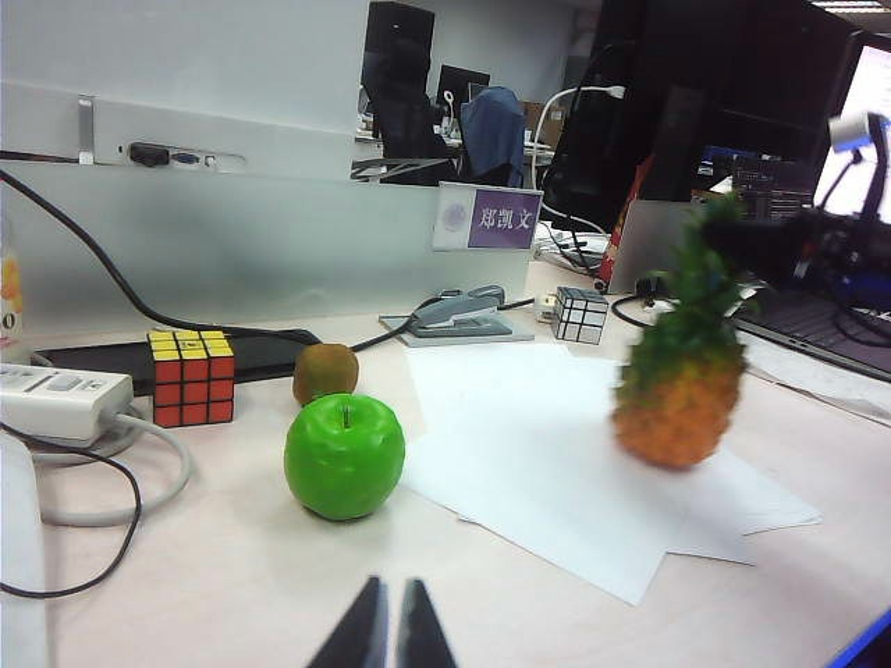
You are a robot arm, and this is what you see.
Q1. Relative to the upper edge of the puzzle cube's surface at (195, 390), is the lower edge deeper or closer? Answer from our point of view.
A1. Deeper.

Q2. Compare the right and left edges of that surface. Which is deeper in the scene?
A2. Right.

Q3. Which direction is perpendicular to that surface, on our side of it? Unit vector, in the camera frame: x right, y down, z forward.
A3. [0.46, 0.35, -0.81]

